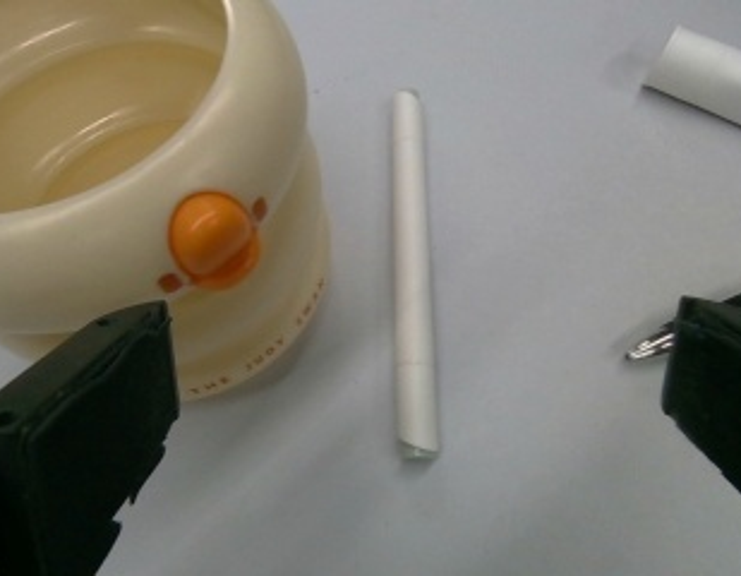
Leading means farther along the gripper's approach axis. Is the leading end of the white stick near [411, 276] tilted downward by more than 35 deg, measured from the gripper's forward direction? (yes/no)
no
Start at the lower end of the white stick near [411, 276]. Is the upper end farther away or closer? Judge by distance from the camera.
farther away
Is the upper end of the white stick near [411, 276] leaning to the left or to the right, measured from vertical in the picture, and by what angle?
2 deg to the left
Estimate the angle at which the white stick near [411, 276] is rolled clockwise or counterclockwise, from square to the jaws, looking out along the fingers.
0 deg
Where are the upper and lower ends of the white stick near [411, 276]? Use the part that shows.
[403, 91] and [419, 459]
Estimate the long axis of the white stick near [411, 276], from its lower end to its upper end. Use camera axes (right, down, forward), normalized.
(-0.01, -0.92, 0.38)
